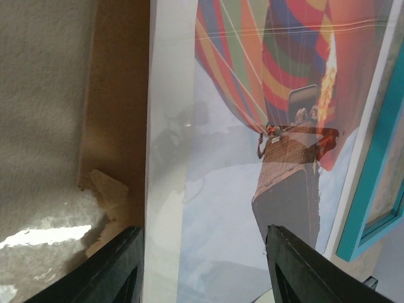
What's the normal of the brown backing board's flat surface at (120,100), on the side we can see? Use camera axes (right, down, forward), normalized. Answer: x=0.62, y=0.26, z=-0.74
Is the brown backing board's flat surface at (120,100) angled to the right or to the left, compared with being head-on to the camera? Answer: Right
